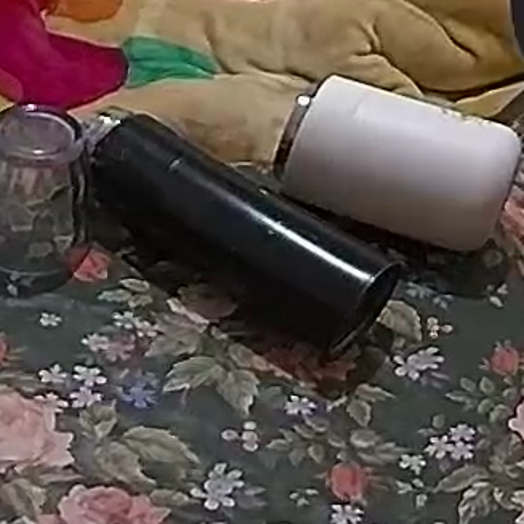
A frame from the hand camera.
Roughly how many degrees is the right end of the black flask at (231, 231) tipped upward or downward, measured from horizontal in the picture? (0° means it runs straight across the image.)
down by 33°
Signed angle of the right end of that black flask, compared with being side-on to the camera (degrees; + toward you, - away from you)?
24
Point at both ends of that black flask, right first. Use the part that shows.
(376, 322) and (90, 133)
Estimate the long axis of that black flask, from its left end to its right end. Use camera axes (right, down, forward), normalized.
[0.76, 0.54, -0.35]
